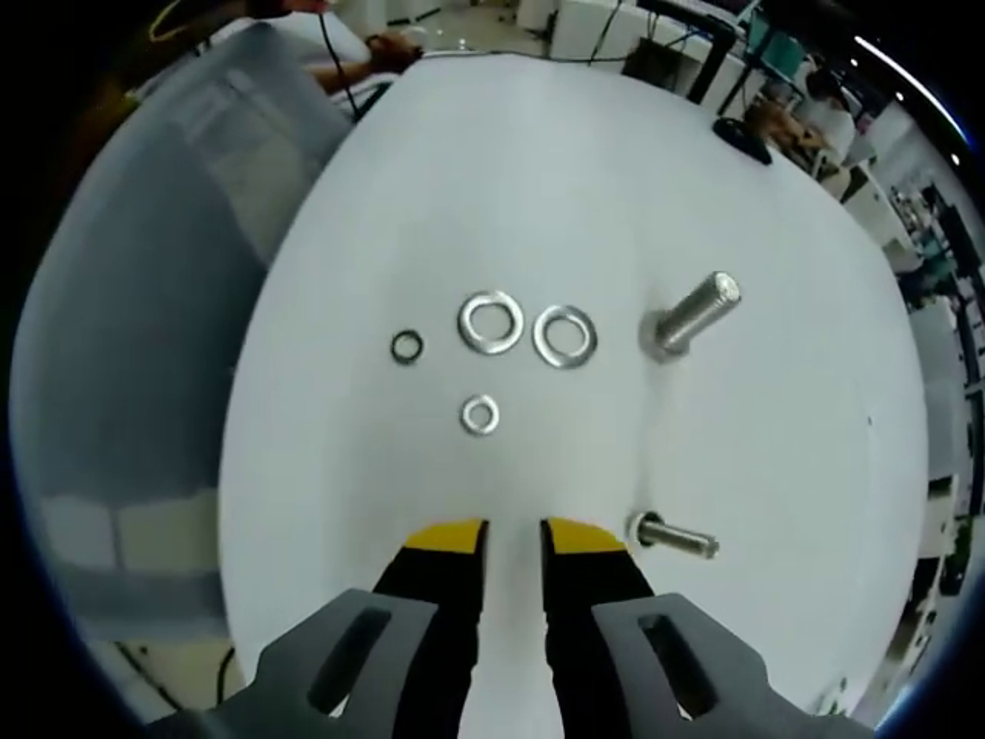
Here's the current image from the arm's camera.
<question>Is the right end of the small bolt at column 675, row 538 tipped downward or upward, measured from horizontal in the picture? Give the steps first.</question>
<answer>Ends: right column 719, row 548; left column 630, row 526
Result: Downward.</answer>
